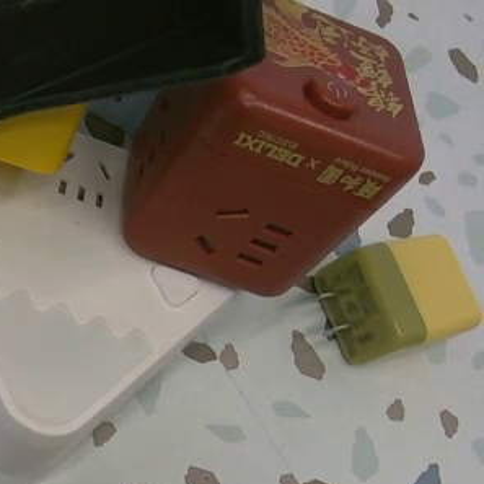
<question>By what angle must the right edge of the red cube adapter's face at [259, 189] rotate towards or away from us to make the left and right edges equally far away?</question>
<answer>Turn it 1° towards us.</answer>
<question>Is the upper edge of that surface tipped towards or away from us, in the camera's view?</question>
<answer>Towards us.</answer>
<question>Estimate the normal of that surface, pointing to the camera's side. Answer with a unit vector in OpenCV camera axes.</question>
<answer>x=0.00, y=0.69, z=-0.73</answer>
